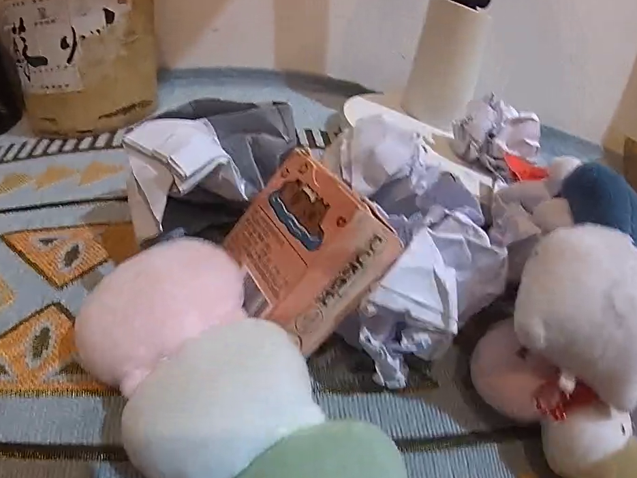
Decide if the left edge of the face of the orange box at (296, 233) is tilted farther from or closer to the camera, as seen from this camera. Farther from the camera.
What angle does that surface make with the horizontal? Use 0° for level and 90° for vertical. 53 degrees.
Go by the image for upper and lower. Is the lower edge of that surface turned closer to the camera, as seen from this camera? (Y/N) Y
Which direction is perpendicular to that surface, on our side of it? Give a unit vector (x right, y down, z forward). (-0.52, -0.29, -0.80)
